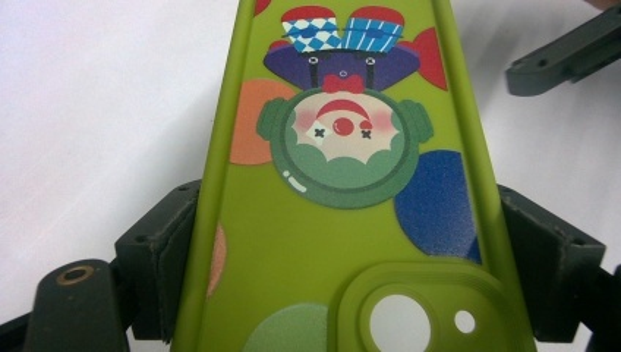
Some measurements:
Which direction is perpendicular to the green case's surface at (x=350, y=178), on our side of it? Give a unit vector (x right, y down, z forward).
[0.01, -0.40, -0.92]
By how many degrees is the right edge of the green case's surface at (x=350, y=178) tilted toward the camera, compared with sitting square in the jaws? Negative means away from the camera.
-1
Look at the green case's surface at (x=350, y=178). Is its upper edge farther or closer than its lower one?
Farther
